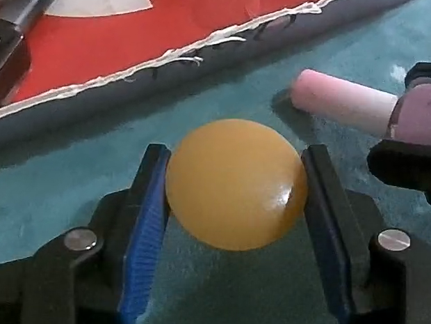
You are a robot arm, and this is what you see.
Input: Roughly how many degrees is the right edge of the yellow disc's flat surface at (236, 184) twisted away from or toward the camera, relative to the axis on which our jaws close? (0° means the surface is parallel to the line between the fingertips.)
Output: away by 6 degrees
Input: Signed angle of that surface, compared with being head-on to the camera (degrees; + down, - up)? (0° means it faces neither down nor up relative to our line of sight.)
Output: -15
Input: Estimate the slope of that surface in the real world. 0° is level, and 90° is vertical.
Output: 7 degrees
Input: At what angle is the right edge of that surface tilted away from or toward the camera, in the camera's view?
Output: away by 8 degrees
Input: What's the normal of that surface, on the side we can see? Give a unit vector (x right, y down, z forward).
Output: [0.09, -0.30, -0.95]
